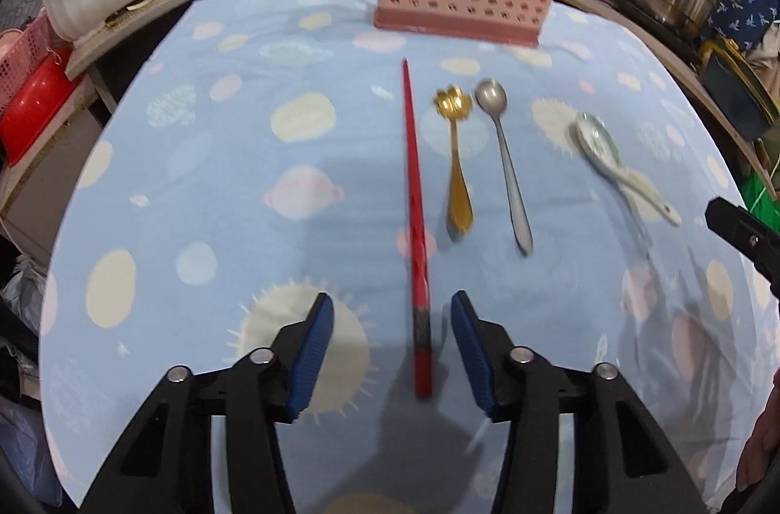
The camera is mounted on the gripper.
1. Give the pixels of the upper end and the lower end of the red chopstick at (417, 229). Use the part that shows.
(404, 59) and (423, 399)
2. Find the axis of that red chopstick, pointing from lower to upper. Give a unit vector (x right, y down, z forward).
[-0.01, -0.92, 0.39]
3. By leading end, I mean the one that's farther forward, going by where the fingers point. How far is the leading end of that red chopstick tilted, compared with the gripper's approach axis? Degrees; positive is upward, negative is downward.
44
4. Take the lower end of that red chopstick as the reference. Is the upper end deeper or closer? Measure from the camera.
Deeper.
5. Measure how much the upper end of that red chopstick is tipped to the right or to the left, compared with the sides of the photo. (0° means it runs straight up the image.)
3° to the left.
